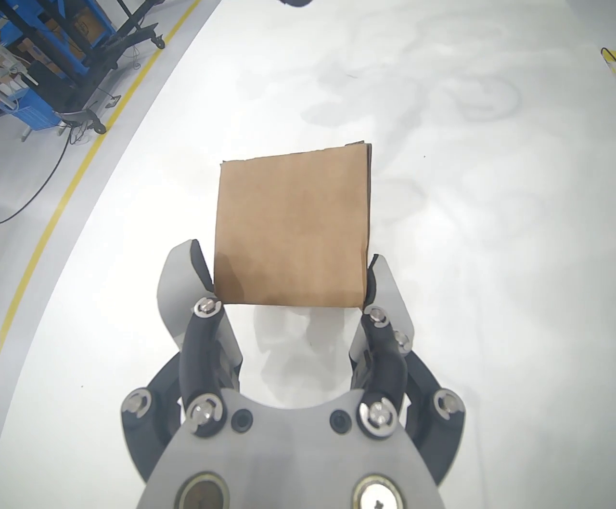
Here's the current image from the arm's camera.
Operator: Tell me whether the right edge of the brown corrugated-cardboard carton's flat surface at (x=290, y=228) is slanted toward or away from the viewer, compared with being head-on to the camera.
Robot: toward the viewer
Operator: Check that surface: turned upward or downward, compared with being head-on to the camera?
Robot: upward
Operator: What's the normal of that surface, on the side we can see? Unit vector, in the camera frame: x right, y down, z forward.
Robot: x=-0.12, y=-0.23, z=-0.96
